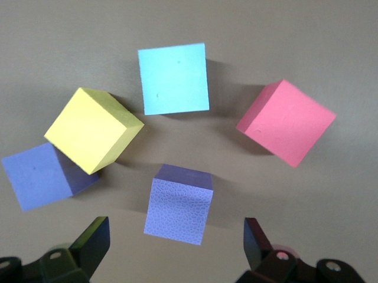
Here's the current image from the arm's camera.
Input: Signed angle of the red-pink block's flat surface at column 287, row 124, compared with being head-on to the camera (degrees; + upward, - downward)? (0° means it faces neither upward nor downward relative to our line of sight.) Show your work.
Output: Normal (right, down, forward): (-0.08, 0.12, -0.99)
Result: -3
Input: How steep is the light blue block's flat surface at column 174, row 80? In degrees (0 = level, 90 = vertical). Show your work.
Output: Normal (right, down, forward): (-0.08, 0.12, -0.99)
Up: (-0.07, 0.14, -0.99)
Result: 1 deg
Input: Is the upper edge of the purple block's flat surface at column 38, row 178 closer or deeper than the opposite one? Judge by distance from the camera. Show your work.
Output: Normal (right, down, forward): (-0.07, 0.13, -0.99)
Result: Closer
